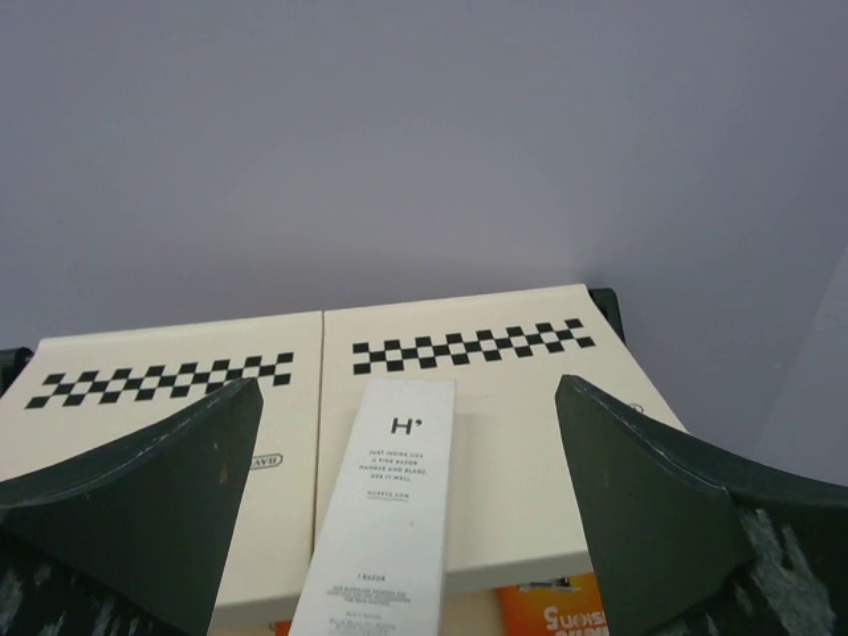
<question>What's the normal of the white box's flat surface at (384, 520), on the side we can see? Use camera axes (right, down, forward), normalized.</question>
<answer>x=-0.02, y=-0.84, z=-0.54</answer>
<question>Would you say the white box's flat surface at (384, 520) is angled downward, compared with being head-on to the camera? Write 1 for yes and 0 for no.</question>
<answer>0</answer>
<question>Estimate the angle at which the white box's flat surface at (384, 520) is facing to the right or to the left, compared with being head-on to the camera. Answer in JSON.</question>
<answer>{"direction": "left", "degrees": 5}</answer>
